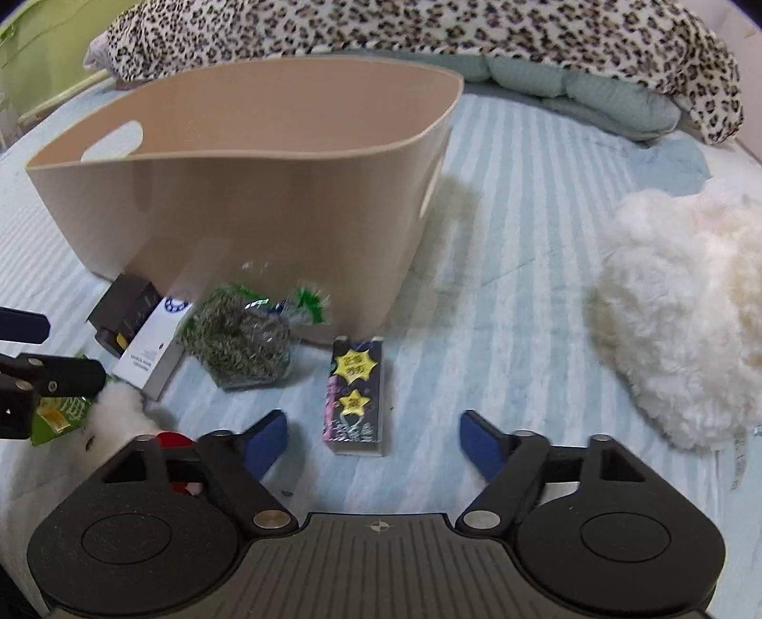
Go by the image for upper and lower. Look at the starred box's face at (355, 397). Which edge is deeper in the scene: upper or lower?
upper
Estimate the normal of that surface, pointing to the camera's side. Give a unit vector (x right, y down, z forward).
[0.04, -0.62, -0.78]
